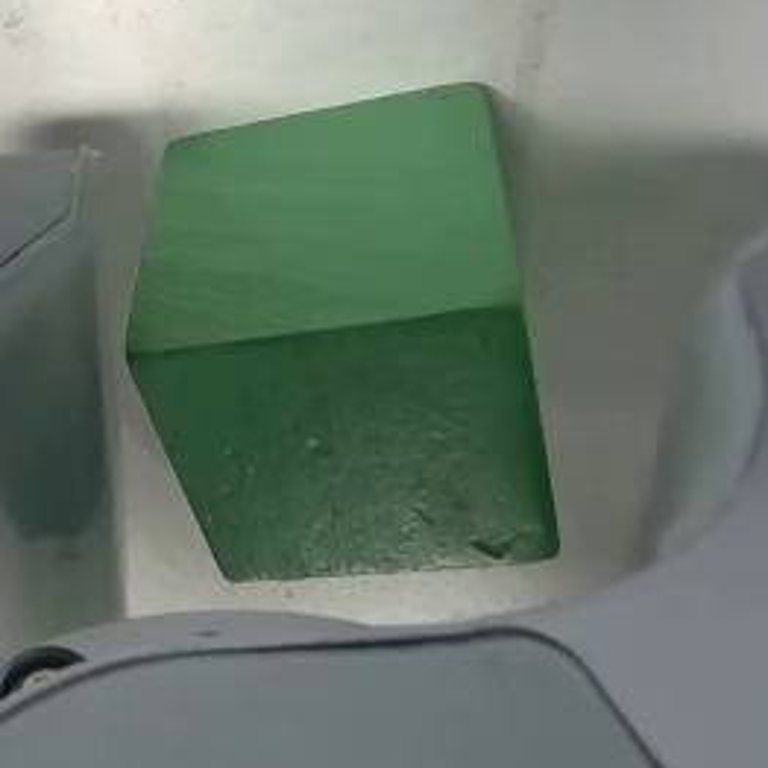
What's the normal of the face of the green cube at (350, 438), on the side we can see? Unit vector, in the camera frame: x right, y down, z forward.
[0.02, 0.66, -0.75]
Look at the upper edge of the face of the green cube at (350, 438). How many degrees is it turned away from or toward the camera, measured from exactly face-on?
Toward by 44°.
